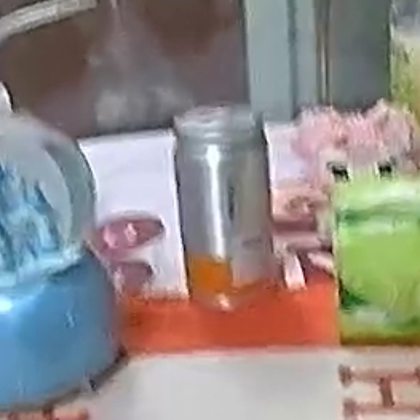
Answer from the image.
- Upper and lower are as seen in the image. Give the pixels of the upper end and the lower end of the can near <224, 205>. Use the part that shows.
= <216, 106> and <233, 305>
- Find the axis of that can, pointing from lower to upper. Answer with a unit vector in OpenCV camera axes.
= x=-0.10, y=-0.95, z=-0.29
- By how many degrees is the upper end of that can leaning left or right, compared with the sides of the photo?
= 5 deg left
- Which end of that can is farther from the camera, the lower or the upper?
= the lower end
